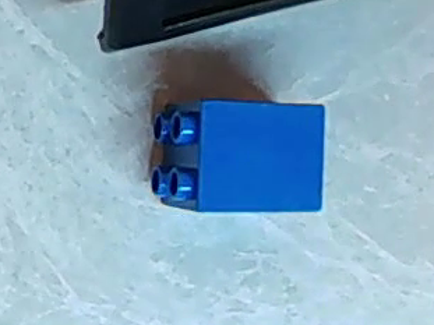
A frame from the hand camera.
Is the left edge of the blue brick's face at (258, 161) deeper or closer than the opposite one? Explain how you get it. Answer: Normal (right, down, forward): [0.35, 0.04, -0.94]
Result: Closer.
